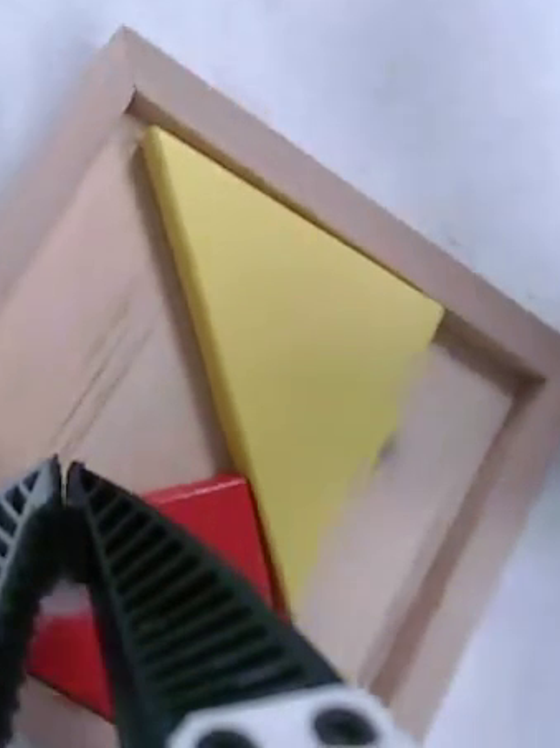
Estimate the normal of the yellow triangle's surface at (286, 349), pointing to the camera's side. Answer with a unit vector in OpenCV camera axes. [0.42, -0.06, -0.91]
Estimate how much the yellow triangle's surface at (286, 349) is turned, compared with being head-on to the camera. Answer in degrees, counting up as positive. 6
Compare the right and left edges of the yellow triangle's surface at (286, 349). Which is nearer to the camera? the left edge
